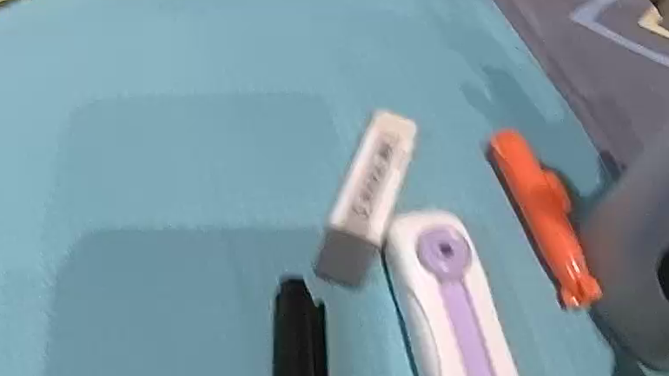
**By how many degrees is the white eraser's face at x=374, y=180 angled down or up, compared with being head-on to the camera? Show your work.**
Normal (right, down, forward): (0.14, -0.63, -0.76)
Result: Up by 41°

